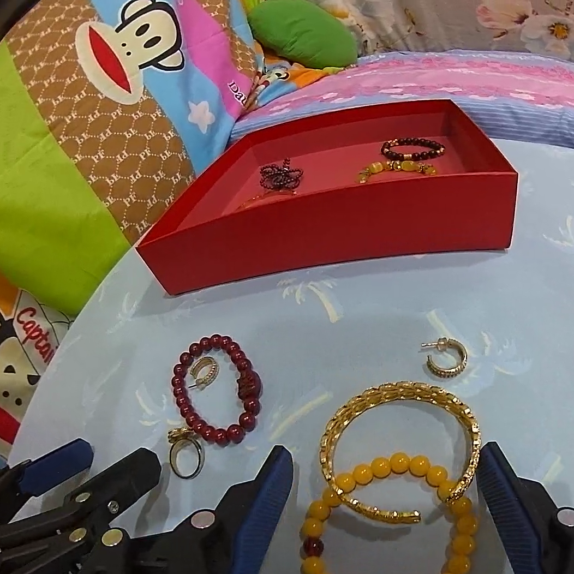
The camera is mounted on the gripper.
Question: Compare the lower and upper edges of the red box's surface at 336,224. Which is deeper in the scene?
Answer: The lower edge.

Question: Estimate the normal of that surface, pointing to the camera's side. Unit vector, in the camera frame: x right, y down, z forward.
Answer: x=-0.18, y=0.69, z=-0.70

